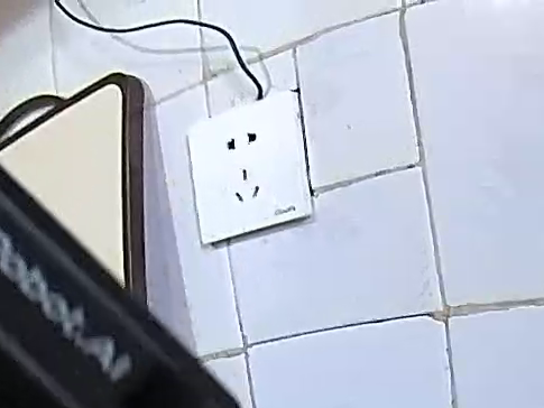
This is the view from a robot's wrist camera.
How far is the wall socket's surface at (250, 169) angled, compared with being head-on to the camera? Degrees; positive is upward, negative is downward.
6
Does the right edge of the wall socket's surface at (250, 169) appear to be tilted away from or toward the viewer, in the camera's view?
Toward the viewer
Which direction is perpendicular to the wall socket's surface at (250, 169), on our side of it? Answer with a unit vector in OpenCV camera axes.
x=-0.58, y=-0.05, z=-0.81
